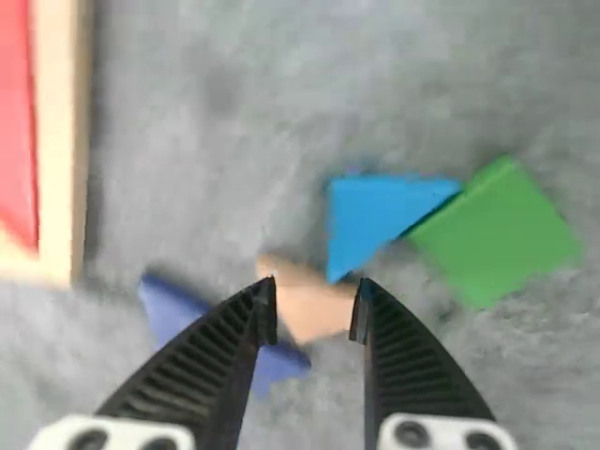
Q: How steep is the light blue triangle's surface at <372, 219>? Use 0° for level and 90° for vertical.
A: 2°
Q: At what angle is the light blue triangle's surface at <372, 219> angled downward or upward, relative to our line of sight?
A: 24° down
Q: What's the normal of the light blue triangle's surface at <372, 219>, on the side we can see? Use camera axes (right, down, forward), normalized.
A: [-0.07, 0.41, -0.91]
